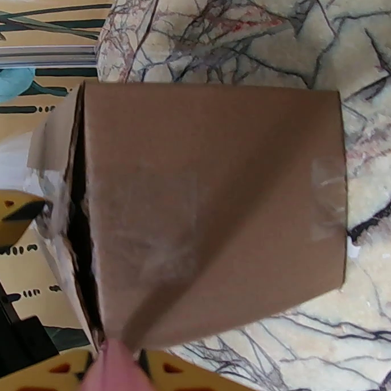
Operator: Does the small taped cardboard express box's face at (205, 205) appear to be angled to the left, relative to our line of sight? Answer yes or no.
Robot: no
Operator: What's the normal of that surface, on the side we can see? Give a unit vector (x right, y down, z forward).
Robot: [0.51, 0.08, -0.85]
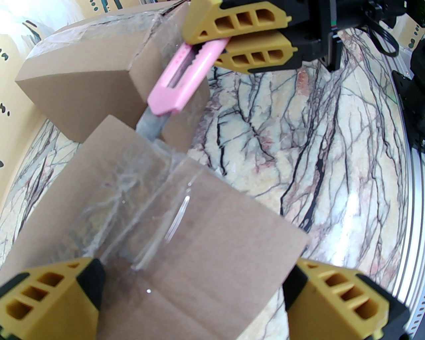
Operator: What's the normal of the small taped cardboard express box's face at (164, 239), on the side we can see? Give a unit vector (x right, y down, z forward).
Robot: [-0.11, -0.38, -0.92]
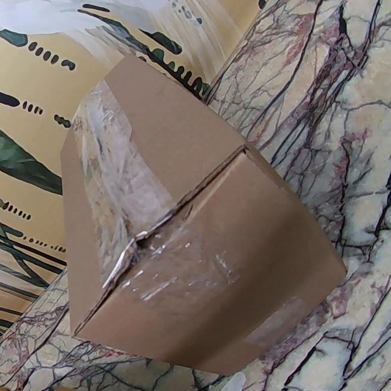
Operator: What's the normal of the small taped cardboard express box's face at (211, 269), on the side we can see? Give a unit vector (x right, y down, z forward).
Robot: [0.35, 0.51, -0.78]
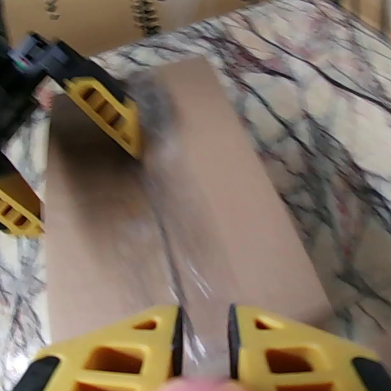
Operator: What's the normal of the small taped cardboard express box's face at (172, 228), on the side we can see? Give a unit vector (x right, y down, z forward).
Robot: [-0.12, -0.59, -0.80]
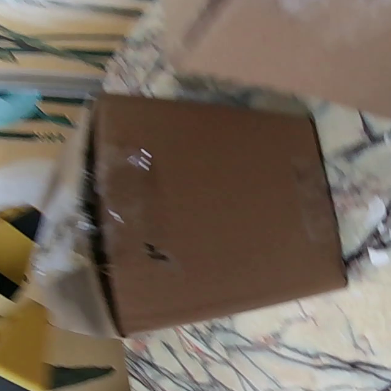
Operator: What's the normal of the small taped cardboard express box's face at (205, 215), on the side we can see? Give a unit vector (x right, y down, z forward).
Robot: [0.46, -0.21, -0.86]
